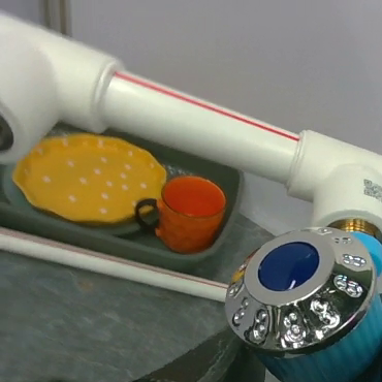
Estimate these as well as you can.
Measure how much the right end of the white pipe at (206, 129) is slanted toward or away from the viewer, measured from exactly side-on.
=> toward by 4°
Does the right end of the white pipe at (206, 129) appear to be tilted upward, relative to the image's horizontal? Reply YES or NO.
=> NO
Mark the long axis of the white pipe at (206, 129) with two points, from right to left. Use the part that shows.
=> (293, 161) and (105, 92)
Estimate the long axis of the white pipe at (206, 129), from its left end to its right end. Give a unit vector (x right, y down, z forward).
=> [0.95, 0.30, -0.07]
